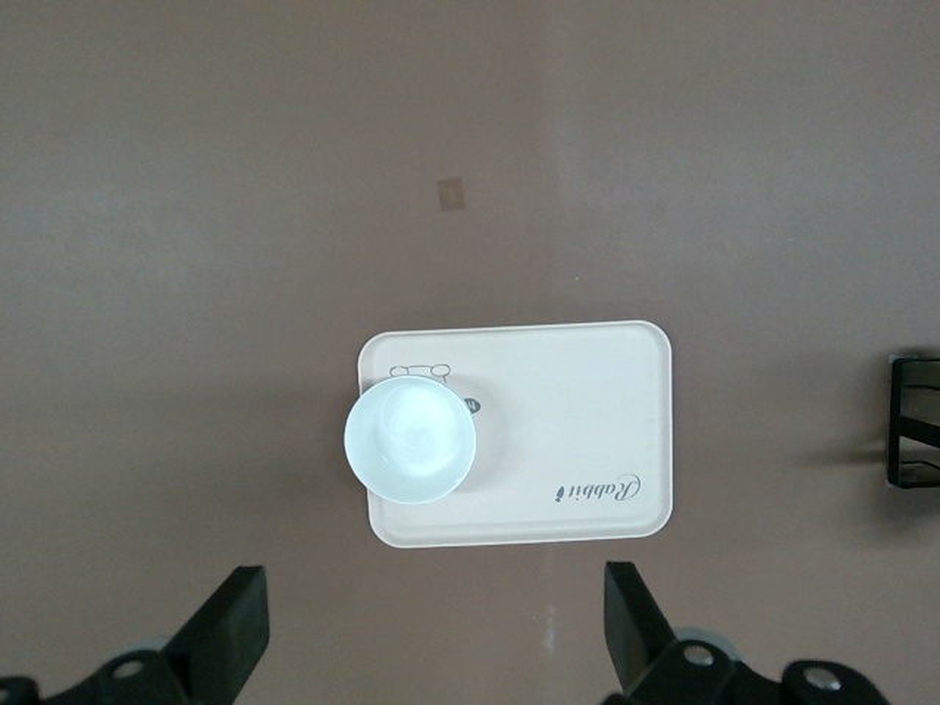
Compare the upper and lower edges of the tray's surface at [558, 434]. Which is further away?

lower

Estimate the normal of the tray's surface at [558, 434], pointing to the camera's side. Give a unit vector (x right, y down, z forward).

(-0.02, 0.10, -0.99)

